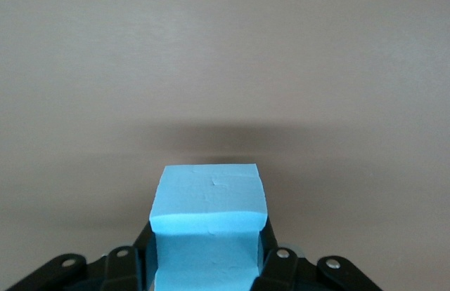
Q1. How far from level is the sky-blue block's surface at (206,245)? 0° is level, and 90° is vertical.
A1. 4 degrees

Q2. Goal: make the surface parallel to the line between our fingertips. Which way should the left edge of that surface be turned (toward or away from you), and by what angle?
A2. Turn it 2 degrees away from me

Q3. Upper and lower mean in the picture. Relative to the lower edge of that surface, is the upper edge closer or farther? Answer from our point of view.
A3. Closer

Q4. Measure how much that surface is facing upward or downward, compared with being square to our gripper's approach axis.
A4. 2 degrees down

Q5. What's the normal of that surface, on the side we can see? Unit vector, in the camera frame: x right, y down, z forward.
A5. (0.03, 0.19, -0.98)

